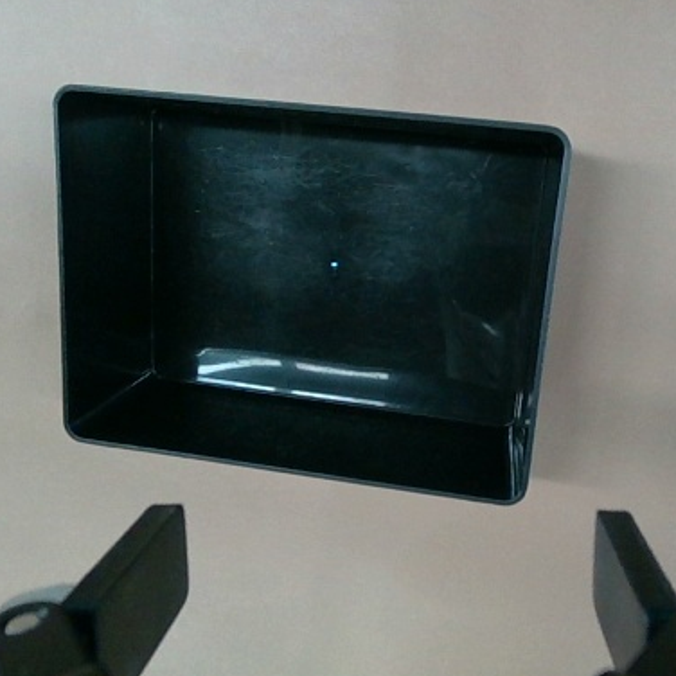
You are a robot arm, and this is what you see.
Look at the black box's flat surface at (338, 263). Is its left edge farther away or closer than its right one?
farther away

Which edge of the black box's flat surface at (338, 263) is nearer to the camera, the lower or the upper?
upper

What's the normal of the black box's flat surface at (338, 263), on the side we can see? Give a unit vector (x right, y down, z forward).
x=-0.26, y=0.27, z=-0.93

